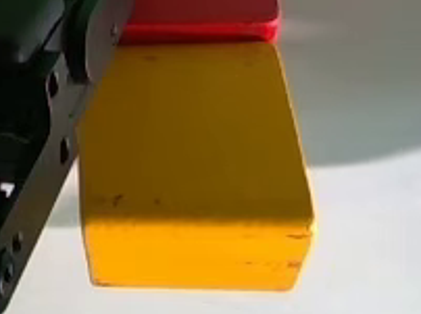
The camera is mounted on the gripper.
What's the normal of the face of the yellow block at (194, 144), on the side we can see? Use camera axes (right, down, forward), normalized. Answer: x=0.08, y=-0.41, z=-0.91
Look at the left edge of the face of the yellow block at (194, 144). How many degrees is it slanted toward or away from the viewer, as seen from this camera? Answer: 4° toward
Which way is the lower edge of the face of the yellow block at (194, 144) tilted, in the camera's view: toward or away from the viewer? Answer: Toward
